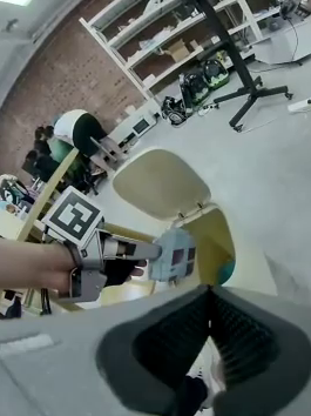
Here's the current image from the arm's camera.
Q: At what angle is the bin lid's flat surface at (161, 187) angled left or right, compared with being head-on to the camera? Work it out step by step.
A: Normal (right, down, forward): (0.03, 0.80, -0.60)
Result: 3 degrees right
